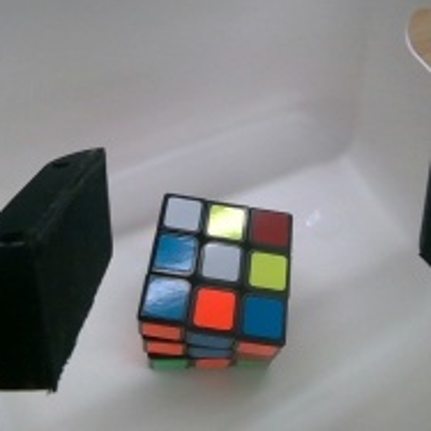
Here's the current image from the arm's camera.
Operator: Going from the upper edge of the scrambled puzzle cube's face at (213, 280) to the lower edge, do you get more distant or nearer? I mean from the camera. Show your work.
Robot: Normal (right, down, forward): (0.09, -0.44, -0.89)
Result: Nearer.
